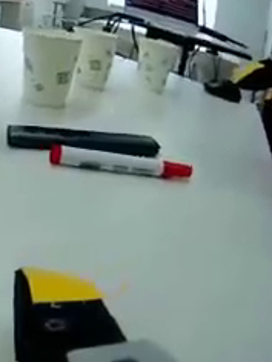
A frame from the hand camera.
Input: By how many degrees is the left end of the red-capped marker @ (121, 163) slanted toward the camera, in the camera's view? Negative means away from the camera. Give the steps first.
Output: Ends: left (49, 154); right (192, 172)
Axis, right to left (right, down, forward): (-0.91, -0.11, -0.40)
Result: 22
